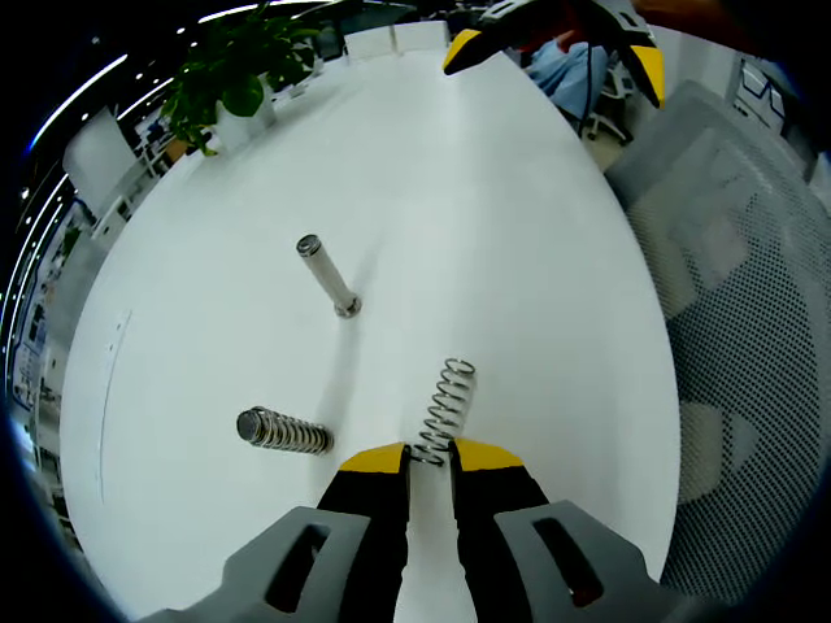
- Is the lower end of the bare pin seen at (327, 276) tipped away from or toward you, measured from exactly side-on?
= away
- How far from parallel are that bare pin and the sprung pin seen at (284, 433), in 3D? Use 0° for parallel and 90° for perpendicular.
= 4 degrees
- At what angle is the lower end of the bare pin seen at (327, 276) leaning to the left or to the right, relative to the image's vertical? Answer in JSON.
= {"direction": "right", "degrees": 34}
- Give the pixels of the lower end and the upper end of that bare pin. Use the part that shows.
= (354, 315) and (302, 237)
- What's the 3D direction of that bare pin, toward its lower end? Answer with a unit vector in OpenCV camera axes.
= [0.14, 0.47, 0.87]
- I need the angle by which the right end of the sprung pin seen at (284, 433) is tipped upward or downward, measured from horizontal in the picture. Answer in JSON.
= {"direction": "down", "degrees": 14}
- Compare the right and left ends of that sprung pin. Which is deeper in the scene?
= right
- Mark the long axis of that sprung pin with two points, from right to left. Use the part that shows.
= (333, 443) and (236, 420)
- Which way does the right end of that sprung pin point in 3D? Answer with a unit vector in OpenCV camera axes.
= [0.19, 0.50, 0.85]
